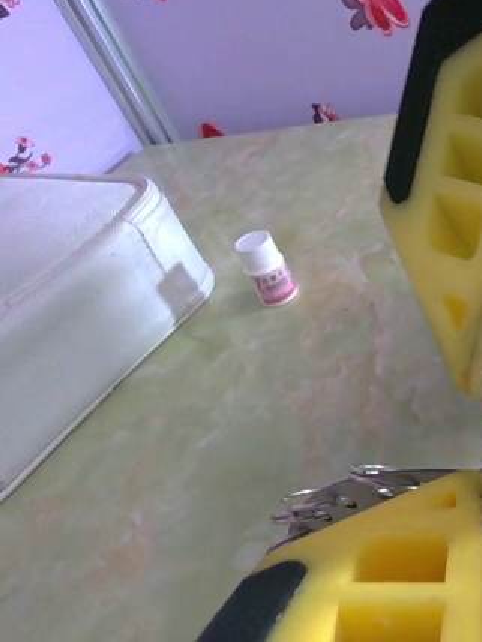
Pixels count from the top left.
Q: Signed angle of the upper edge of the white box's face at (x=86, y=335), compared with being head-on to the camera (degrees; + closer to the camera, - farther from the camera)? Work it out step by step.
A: Normal (right, down, forward): [0.71, 0.14, -0.69]
Result: 11
